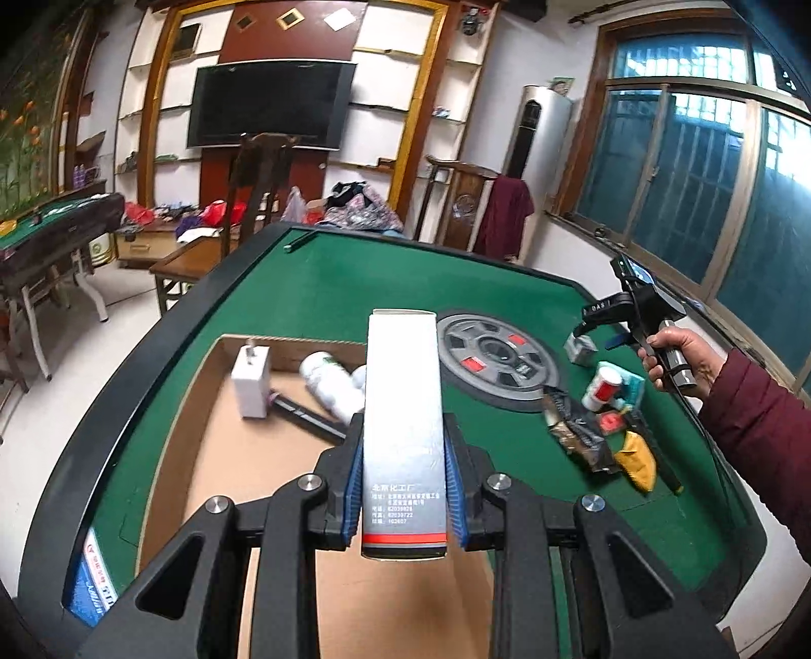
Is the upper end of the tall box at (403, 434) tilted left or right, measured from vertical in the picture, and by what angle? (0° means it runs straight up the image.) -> 0 degrees
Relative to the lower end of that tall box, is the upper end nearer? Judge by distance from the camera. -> no
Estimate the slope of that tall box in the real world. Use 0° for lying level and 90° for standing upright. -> 23 degrees
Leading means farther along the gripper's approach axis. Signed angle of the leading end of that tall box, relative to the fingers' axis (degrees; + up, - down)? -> 42
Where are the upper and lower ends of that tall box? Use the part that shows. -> (403, 309) and (404, 558)
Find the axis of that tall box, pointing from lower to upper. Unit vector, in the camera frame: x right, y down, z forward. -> (0.00, -0.82, 0.57)
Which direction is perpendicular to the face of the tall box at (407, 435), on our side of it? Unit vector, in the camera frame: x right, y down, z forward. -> (0.05, -0.57, -0.82)
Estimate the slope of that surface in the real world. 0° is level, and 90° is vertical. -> 25 degrees
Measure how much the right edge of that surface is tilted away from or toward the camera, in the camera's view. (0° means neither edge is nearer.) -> away by 3 degrees
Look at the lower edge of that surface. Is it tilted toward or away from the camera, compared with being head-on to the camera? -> toward
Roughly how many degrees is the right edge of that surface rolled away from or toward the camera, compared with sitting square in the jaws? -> away by 2 degrees
